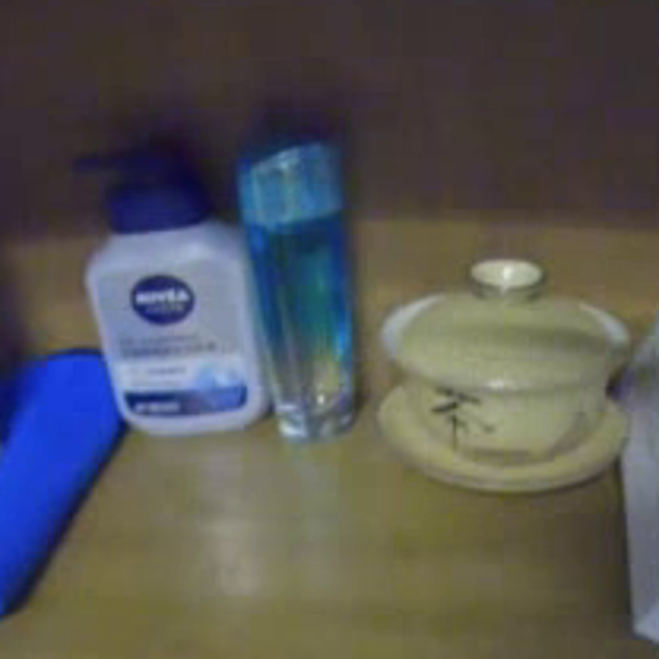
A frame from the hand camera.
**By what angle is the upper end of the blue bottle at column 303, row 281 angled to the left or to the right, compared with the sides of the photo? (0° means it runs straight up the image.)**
6 degrees to the left

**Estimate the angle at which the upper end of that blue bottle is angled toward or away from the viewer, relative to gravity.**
4 degrees toward the viewer

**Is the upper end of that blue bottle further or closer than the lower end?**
closer

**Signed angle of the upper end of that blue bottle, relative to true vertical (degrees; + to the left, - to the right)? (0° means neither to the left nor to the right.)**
-1

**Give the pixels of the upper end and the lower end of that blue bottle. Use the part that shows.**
column 287, row 127 and column 319, row 439

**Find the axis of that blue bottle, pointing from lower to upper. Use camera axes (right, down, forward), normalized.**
[-0.07, -0.86, -0.50]

